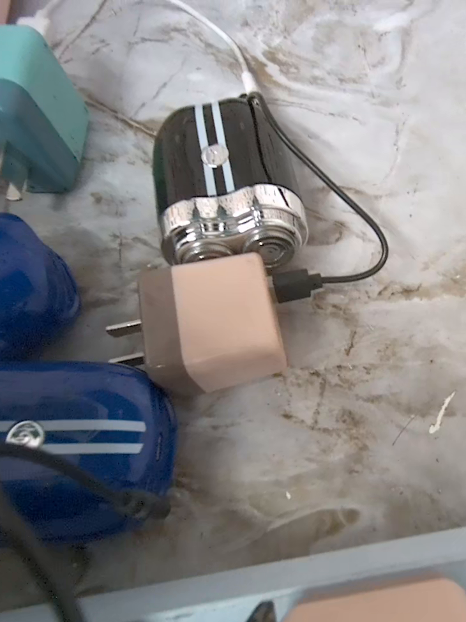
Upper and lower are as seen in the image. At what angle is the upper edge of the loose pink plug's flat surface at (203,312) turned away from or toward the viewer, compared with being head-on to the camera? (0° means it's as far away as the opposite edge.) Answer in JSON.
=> {"direction": "away", "degrees": 29}
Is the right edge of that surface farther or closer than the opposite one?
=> Closer
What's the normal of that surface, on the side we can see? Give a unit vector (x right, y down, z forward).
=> [-0.23, -0.46, -0.86]
